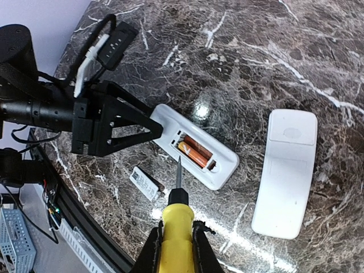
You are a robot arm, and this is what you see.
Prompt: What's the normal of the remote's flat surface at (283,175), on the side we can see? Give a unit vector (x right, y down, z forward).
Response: x=-0.47, y=-0.14, z=-0.87

